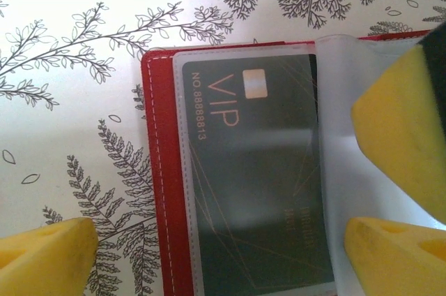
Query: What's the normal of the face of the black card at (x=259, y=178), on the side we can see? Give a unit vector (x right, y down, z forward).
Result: (0.05, -0.05, -1.00)
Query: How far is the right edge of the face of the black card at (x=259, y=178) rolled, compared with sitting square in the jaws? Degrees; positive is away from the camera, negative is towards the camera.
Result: 4
